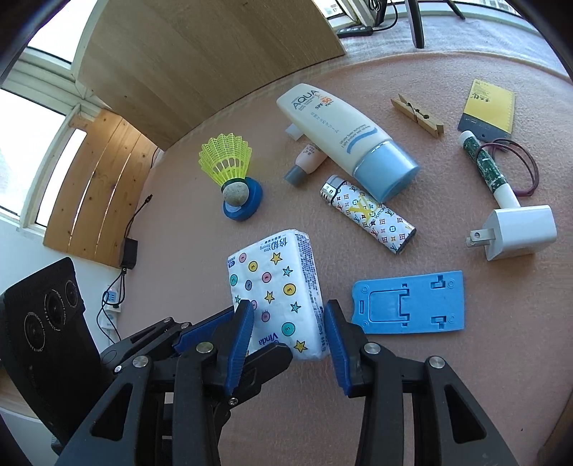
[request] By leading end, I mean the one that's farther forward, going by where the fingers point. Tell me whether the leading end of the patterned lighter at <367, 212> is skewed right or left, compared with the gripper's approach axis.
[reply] left
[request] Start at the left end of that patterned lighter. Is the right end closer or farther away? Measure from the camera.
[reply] closer
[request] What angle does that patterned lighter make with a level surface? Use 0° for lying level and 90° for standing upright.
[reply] 0°
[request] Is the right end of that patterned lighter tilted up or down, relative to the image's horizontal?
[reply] down
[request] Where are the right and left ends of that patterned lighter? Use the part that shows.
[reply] <408, 242> and <324, 184>
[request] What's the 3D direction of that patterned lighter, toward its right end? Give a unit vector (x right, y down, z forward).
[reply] [0.56, 0.55, -0.63]
